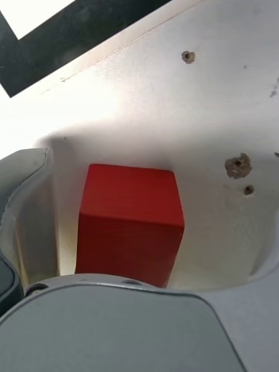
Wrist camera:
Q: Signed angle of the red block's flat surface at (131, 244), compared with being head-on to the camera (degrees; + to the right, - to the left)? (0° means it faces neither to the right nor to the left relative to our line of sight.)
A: 0
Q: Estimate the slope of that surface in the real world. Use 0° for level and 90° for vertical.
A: 9 degrees
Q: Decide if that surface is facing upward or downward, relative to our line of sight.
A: down
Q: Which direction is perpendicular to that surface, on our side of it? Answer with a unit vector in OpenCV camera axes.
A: x=0.04, y=0.43, z=-0.90
